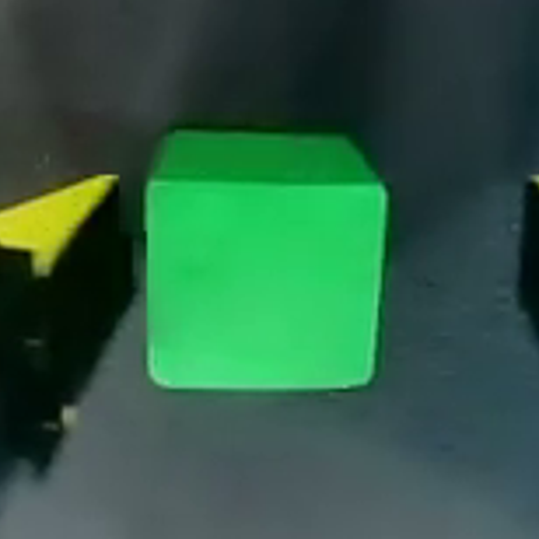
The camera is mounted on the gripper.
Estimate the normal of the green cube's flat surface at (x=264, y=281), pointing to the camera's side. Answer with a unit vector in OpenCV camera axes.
x=0.06, y=0.35, z=-0.93

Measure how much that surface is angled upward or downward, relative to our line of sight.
Downward by 22°.

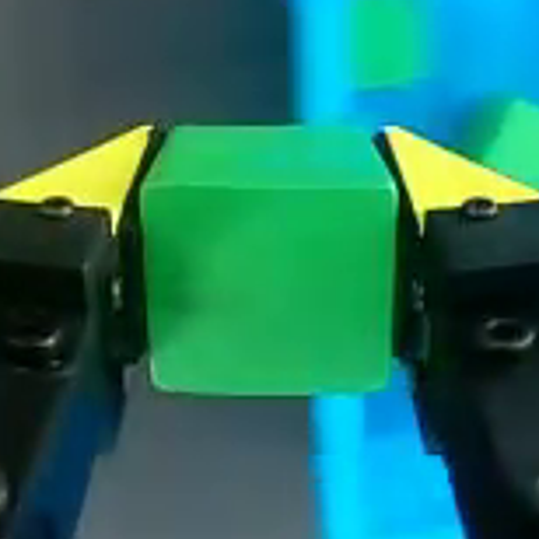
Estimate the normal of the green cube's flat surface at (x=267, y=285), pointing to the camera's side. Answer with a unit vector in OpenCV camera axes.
x=-0.03, y=0.42, z=-0.91

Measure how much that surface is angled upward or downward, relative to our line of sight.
Downward by 26°.

